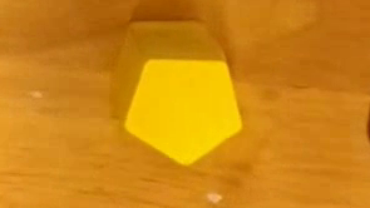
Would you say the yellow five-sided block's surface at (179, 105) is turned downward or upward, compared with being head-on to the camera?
Down.
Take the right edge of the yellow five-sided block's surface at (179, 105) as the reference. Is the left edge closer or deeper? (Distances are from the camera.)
Closer.
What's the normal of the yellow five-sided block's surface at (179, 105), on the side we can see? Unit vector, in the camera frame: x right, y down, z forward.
(0.16, 0.36, -0.92)
